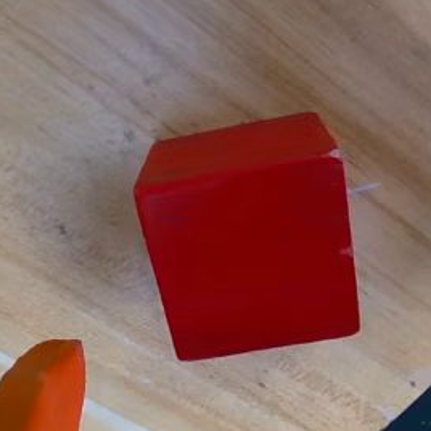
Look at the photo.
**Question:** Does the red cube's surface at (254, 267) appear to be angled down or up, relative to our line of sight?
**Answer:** Down.

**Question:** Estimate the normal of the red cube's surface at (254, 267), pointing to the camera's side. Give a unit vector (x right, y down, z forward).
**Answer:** [0.00, 0.35, -0.94]

